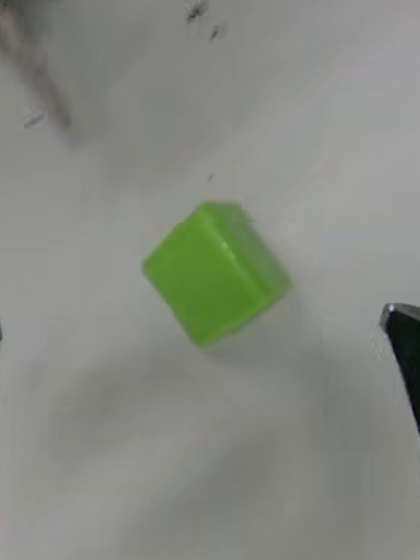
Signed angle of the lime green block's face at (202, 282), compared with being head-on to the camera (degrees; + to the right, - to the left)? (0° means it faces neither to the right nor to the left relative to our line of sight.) -31
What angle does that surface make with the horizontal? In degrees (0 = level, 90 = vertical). 43°
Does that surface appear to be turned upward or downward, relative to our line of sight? down
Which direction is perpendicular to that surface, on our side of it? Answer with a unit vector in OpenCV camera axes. [-0.49, 0.19, -0.85]
